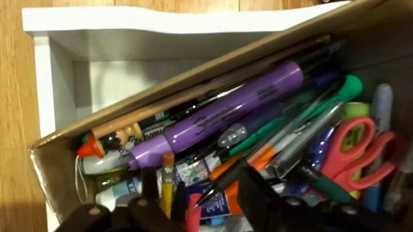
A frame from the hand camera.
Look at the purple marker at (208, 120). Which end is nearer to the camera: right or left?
left
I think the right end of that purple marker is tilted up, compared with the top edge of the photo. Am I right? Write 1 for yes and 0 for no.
1
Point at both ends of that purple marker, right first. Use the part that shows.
(301, 68) and (129, 165)
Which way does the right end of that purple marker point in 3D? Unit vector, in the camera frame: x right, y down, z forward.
(0.85, -0.49, 0.18)
